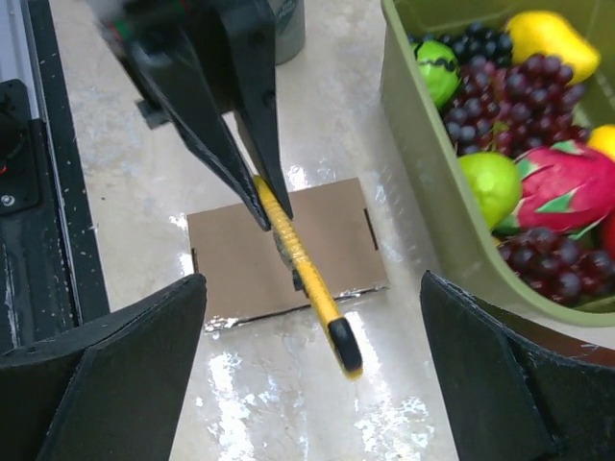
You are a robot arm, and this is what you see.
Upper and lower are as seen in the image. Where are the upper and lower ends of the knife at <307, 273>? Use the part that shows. <255, 175> and <361, 376>
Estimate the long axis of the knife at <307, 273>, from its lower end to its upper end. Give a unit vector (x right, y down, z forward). [-0.40, -0.69, 0.60]
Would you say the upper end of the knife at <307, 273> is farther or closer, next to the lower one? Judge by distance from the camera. farther
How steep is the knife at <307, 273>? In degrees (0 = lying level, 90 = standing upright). 19°
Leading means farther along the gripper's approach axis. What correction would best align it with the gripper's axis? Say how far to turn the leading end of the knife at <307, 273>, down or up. 0°
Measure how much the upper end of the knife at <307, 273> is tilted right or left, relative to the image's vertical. 28° left
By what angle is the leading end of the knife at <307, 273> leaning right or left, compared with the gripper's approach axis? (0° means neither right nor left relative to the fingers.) 25° left
